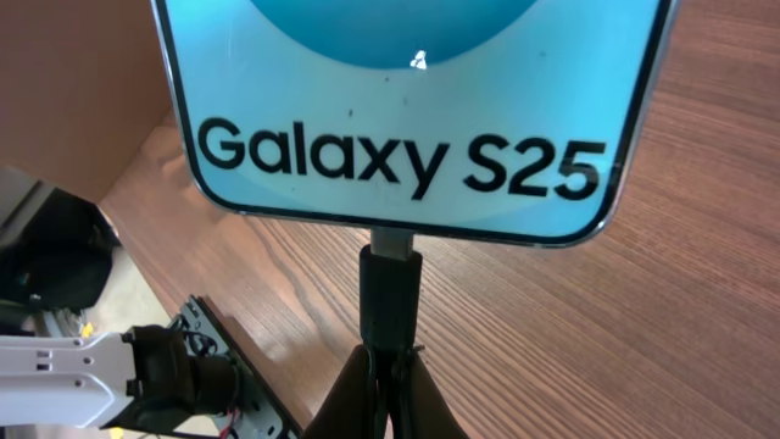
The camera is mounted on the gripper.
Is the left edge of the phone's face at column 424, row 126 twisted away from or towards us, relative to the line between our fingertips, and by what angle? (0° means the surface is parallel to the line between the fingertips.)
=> Away from us by 10 degrees.
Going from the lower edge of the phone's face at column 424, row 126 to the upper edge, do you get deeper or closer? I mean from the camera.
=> Closer.
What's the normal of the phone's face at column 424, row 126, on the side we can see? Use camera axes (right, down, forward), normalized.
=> (-0.18, 0.37, -0.91)
